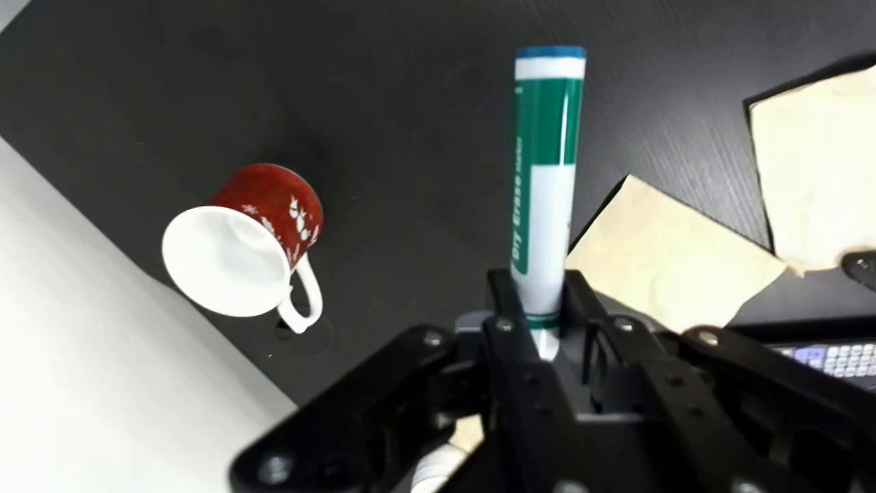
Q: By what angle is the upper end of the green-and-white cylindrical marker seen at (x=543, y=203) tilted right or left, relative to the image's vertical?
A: right by 2°
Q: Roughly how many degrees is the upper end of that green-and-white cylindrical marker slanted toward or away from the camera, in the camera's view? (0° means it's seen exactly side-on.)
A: toward the camera by 20°
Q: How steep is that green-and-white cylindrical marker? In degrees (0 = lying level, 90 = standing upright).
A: 5°
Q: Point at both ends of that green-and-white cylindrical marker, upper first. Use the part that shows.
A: (x=550, y=47) and (x=537, y=351)
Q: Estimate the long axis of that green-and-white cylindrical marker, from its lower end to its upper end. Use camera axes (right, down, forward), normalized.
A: x=-0.04, y=-0.92, z=-0.40
